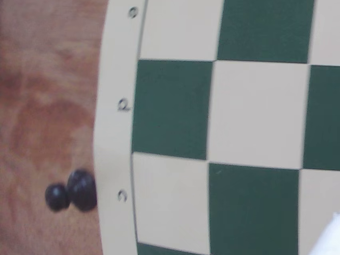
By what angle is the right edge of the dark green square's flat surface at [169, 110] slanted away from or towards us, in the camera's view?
26° towards us
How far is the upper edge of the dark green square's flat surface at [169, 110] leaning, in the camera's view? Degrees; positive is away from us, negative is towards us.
-1
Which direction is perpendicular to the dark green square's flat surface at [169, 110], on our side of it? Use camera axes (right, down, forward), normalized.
x=-0.43, y=0.04, z=-0.90
